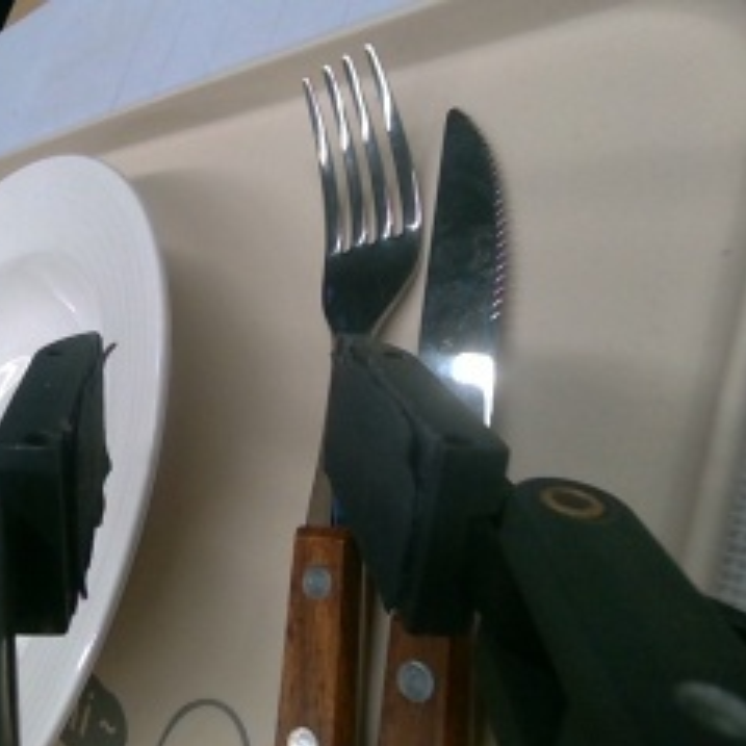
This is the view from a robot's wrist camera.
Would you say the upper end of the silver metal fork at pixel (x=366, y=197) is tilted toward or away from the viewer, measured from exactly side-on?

Away.

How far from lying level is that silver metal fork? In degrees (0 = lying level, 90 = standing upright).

3 degrees.

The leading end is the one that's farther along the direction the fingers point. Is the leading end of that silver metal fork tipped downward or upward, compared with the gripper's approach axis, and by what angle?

Up by 52 degrees.

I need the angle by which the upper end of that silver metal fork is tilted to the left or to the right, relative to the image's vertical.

Left by 1 degree.

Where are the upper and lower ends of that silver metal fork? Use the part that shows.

(x=364, y=45) and (x=368, y=335)

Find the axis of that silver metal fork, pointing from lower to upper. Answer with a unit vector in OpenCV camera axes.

[-0.01, -0.93, 0.36]

